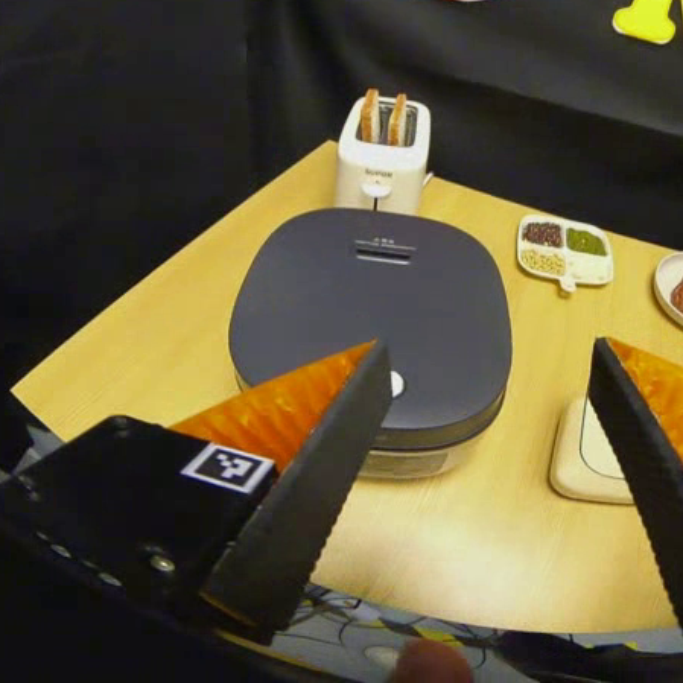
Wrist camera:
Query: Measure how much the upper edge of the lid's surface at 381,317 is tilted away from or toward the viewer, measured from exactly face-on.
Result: 36 degrees away
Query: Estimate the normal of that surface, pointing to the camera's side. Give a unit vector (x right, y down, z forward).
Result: (0.00, -0.54, -0.84)
